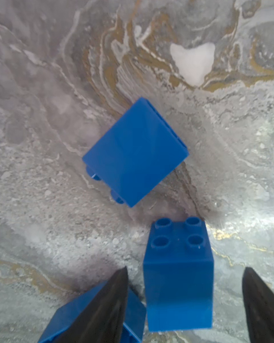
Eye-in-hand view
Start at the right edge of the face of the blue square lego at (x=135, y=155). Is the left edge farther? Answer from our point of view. Yes
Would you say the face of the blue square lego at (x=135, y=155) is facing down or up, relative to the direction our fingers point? Up
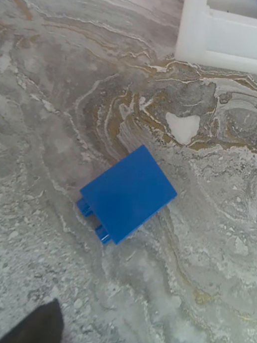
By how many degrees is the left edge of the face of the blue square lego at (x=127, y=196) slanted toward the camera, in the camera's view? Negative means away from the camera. 2
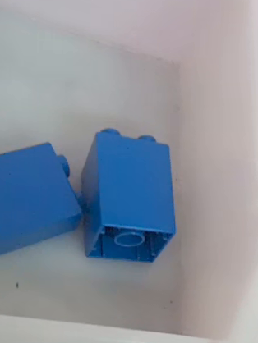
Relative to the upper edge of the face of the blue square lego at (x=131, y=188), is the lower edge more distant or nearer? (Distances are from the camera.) Nearer
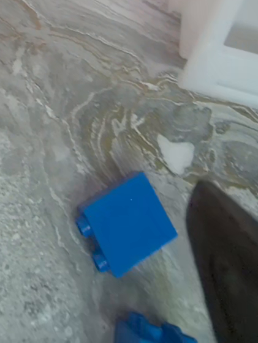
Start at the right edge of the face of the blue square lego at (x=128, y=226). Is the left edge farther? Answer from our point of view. No
